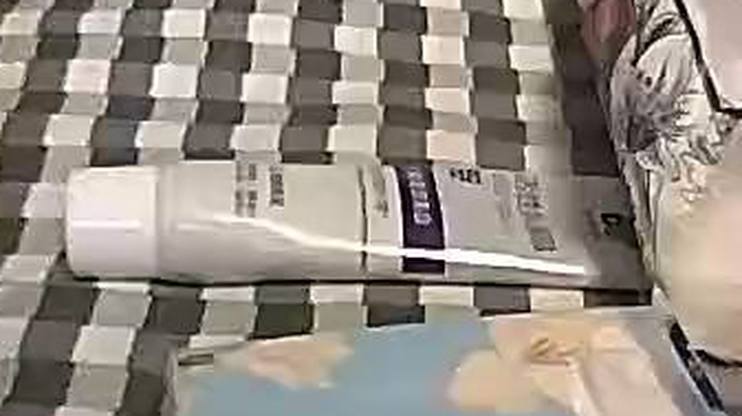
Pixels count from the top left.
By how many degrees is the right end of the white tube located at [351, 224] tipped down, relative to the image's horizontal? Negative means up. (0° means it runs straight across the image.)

1

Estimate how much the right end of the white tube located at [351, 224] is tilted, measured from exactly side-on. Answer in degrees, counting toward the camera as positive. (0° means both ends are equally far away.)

-5

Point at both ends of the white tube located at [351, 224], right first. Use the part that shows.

[641, 237] and [60, 222]

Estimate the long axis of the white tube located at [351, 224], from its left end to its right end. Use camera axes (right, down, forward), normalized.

[0.99, 0.02, 0.10]

